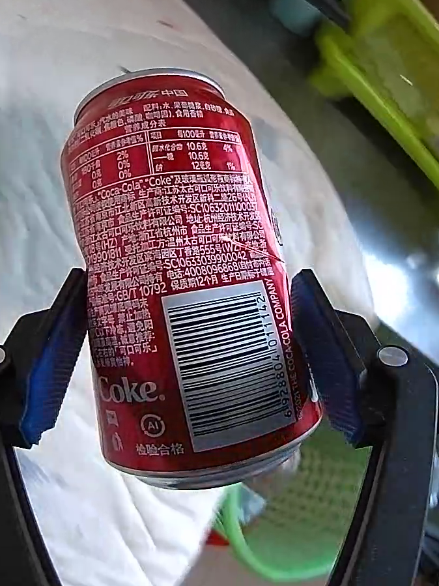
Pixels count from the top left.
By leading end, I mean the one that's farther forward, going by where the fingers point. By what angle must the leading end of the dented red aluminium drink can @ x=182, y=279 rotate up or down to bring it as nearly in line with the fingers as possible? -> Turn it down by 49 deg.
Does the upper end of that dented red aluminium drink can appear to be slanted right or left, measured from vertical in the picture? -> Left.
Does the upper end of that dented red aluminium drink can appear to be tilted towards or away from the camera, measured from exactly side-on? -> Away.
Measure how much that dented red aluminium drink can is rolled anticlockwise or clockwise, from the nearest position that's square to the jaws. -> Anticlockwise by 12 deg.
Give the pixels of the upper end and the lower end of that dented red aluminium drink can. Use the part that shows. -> x=150, y=69 and x=219, y=485
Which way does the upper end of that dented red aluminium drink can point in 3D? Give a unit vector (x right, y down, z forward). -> (-0.18, -0.97, 0.13)
